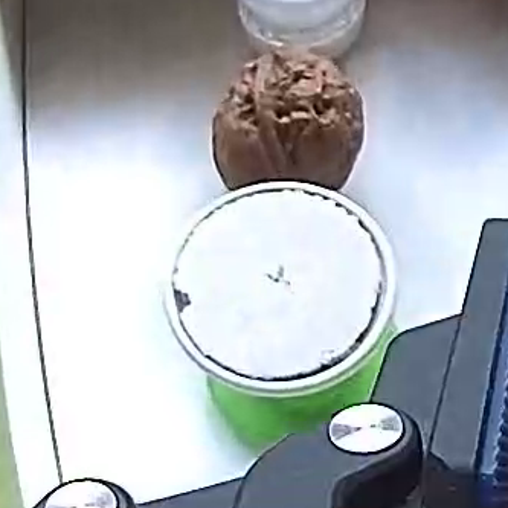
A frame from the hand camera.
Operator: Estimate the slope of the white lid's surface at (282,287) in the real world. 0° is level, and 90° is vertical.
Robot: 1°
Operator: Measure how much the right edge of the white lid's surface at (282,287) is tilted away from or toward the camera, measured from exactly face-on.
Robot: toward the camera by 9°
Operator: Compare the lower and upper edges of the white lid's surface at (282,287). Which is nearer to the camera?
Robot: the lower edge
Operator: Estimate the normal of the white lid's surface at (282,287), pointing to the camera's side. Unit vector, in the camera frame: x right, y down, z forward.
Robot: (-0.16, -0.47, -0.87)
